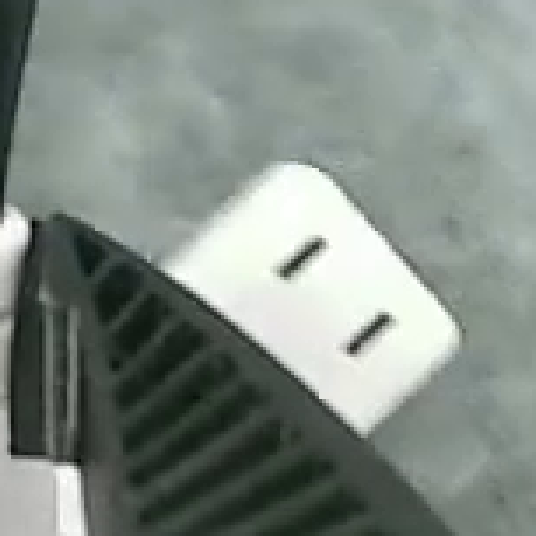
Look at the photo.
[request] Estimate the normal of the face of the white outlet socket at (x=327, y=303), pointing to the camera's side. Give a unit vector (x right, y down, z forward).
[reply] x=0.26, y=0.02, z=-0.97
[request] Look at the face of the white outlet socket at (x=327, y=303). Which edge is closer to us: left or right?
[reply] Left.
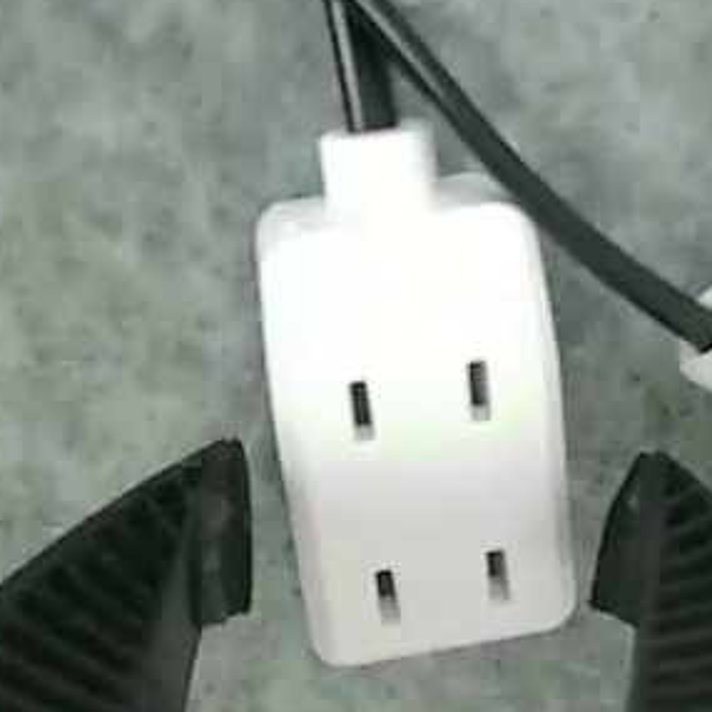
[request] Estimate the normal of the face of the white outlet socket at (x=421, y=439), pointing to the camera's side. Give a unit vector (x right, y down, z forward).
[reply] x=0.06, y=0.34, z=-0.94
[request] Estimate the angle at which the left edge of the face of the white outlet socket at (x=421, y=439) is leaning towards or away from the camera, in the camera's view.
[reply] Towards by 7 deg.
